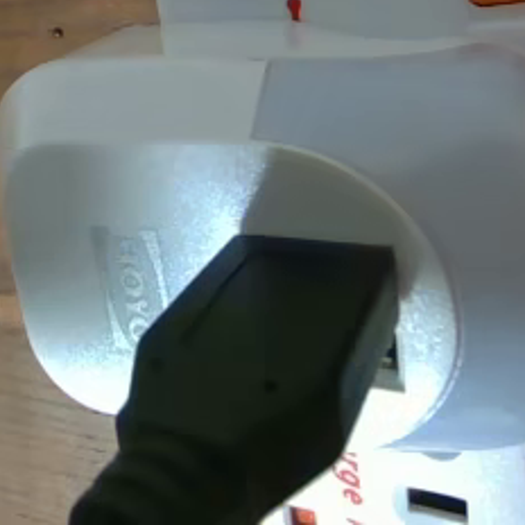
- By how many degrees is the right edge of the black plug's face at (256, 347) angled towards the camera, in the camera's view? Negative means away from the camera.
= 0
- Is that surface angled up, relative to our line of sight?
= Yep.
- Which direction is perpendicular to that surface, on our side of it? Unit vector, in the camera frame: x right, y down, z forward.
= x=0.00, y=-0.87, z=-0.50
